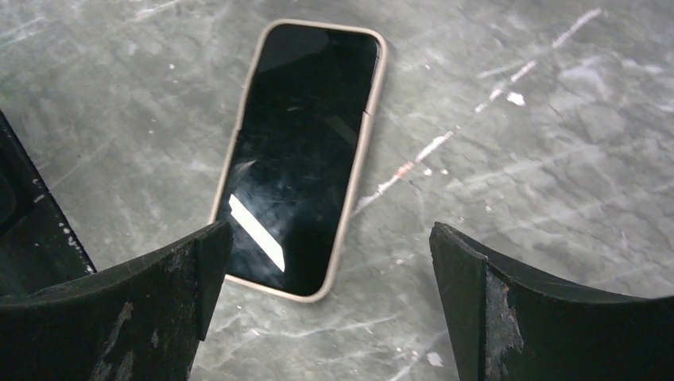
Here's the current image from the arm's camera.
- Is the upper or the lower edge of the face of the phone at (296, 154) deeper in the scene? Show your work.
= Normal (right, down, forward): (-0.20, -0.10, -0.98)
Result: upper
